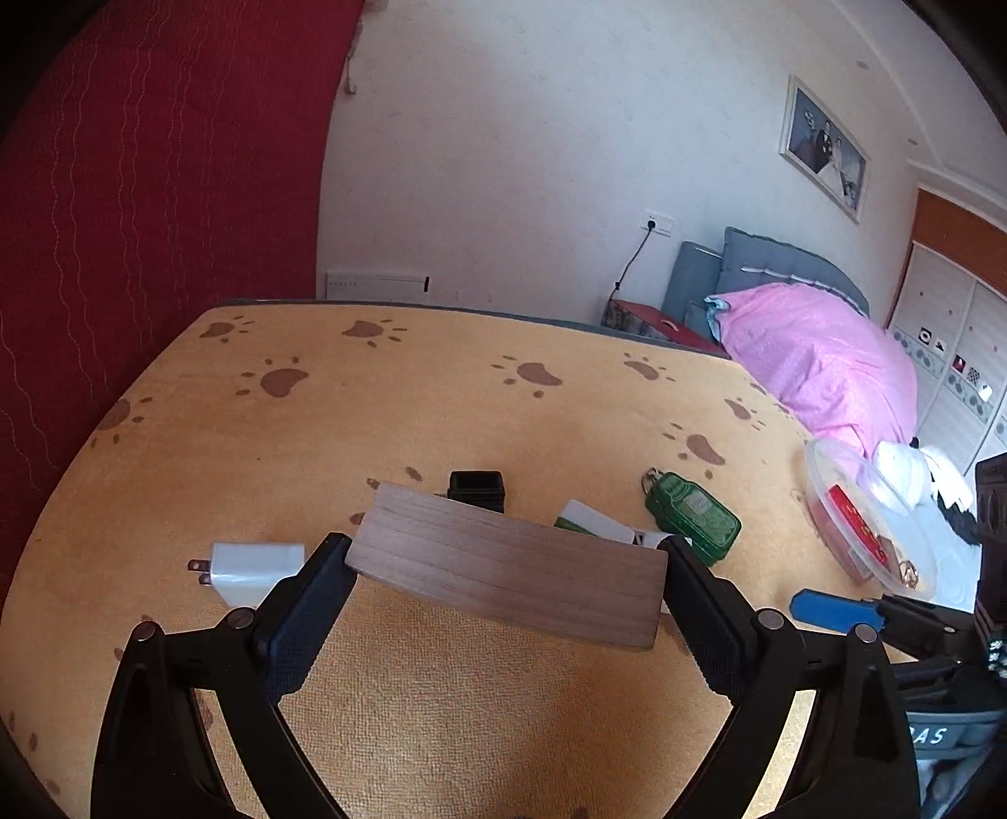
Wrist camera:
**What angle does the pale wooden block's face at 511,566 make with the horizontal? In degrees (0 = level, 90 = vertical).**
21°.

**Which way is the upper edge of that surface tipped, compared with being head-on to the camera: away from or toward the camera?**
Away from the camera.

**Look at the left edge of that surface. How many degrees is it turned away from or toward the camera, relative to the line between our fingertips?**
Away from the camera by 1°.

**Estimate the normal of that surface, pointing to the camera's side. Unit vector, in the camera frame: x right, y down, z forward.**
[-0.01, -0.62, -0.78]

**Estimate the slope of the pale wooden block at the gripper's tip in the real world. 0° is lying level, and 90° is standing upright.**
6°.

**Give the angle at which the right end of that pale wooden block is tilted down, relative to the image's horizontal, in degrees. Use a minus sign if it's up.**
16

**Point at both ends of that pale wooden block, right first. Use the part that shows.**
662,606 and 359,519

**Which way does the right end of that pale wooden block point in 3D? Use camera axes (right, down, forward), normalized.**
[0.96, 0.23, -0.19]

